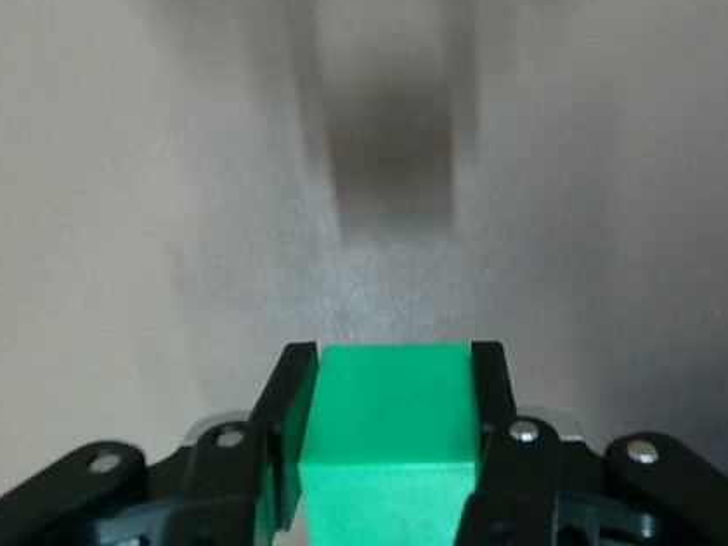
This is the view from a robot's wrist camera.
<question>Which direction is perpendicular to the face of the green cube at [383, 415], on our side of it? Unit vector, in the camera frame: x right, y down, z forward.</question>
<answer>(-0.08, -0.83, -0.56)</answer>
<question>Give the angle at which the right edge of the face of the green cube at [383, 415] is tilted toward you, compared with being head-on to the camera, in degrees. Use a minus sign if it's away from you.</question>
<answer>6</answer>
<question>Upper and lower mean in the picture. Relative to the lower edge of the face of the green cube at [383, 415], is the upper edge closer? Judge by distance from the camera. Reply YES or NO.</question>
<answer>NO</answer>
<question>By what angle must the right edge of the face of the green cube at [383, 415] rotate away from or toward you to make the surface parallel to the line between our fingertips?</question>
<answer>Turn it 1 degree away from me</answer>
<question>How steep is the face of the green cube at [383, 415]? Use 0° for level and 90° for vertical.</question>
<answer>89 degrees</answer>
